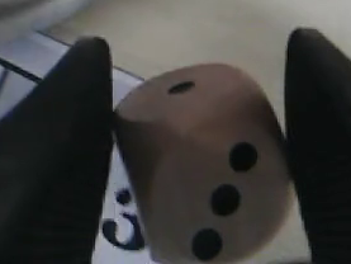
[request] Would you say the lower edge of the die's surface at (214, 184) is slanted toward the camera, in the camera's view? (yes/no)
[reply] No.
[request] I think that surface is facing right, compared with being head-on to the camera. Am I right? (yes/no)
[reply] Yes.
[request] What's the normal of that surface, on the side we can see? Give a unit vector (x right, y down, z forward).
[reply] (0.30, 0.31, -0.90)
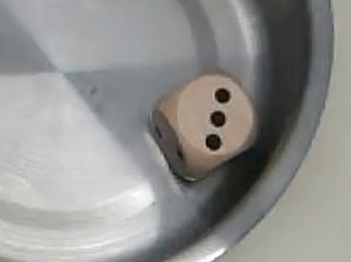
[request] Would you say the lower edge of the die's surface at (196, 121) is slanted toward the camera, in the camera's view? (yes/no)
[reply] Yes.
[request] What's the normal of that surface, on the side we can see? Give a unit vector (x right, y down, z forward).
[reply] (0.18, -0.26, -0.95)
